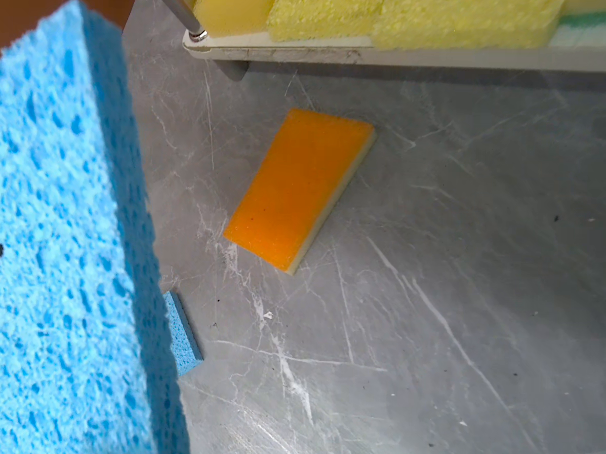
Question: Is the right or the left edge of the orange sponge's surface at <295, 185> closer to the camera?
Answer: The right edge.

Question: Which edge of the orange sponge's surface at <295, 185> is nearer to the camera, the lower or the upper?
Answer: The lower edge.

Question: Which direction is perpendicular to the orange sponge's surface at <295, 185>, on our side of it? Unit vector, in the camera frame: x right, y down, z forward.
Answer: x=-0.32, y=-0.29, z=-0.90

